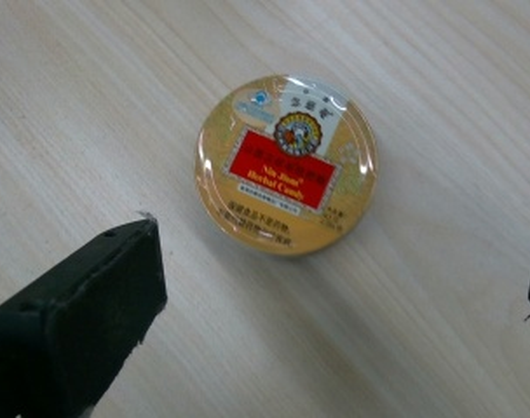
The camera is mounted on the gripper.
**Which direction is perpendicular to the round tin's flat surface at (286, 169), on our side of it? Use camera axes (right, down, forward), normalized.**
(-0.11, -0.12, -0.99)

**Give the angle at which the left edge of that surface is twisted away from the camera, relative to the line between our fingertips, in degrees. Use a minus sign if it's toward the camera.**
0

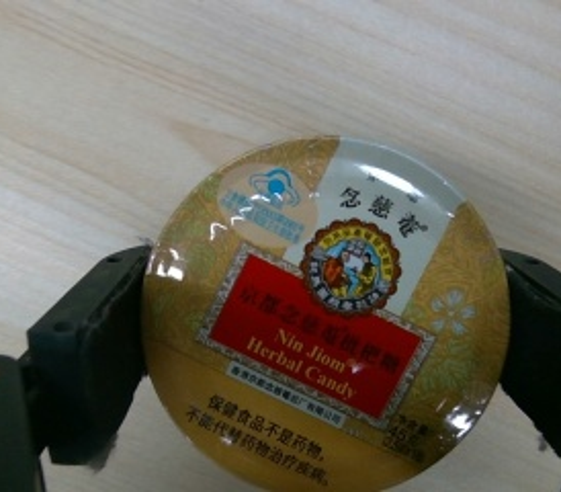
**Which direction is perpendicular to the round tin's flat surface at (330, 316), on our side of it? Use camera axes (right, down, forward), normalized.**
(-0.02, 0.08, -1.00)

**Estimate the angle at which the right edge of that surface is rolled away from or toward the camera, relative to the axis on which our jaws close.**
Toward by 2 deg.

